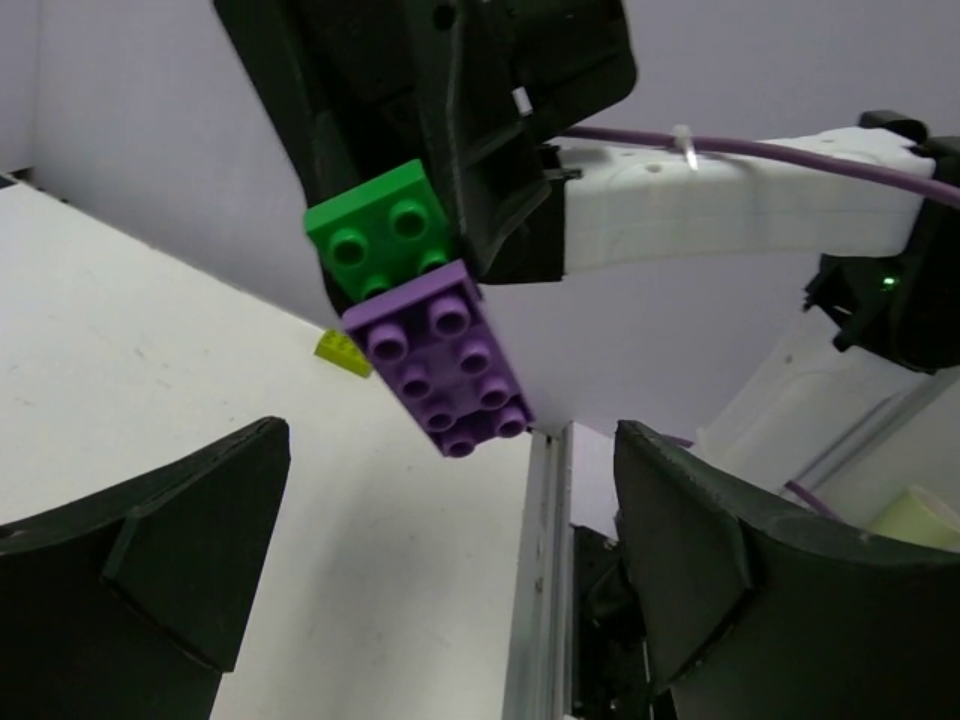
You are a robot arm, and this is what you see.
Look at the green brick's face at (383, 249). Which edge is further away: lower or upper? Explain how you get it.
Normal (right, down, forward): x=0.18, y=0.58, z=-0.79
Result: Lower
